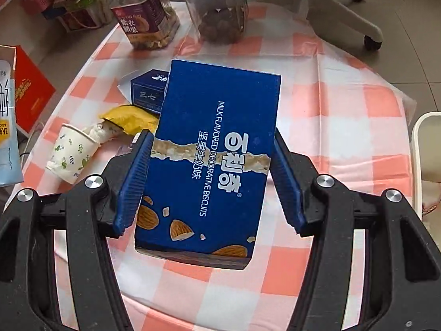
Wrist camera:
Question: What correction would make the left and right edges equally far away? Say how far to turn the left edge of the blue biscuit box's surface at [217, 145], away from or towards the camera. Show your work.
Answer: Normal (right, down, forward): (0.06, -0.08, -1.00)
Result: turn it away from the camera by 2°

